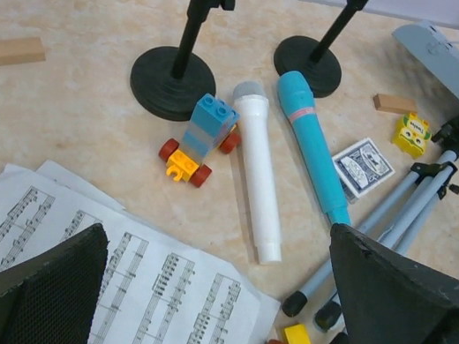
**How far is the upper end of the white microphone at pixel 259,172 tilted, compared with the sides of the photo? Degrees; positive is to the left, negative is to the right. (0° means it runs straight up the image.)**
7

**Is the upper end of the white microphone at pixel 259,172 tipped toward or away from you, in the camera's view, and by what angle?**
Away by 21°

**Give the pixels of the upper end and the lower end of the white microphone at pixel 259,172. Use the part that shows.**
247,81 and 270,263

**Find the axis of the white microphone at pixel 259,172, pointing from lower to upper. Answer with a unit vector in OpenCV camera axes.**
[-0.09, -0.93, 0.35]

